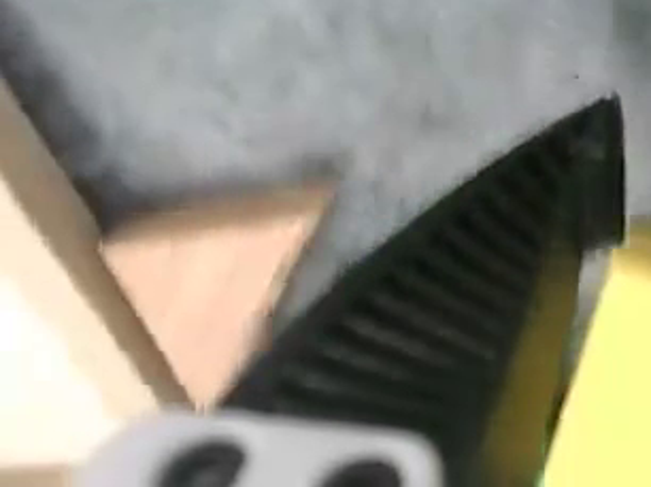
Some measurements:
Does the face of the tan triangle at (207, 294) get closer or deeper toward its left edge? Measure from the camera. Deeper.
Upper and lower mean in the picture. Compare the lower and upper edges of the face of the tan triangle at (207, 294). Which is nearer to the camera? Upper.
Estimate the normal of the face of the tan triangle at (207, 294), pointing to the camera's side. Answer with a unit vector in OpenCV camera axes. x=-0.34, y=0.64, z=-0.68
